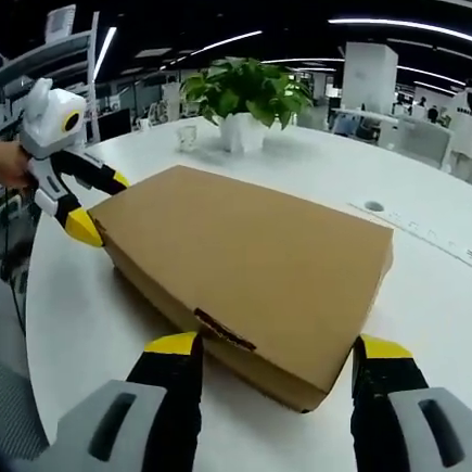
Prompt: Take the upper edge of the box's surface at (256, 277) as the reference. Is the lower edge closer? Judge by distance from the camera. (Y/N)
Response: Y

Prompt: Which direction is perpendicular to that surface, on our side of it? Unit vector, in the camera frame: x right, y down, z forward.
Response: [-0.08, -0.78, -0.62]

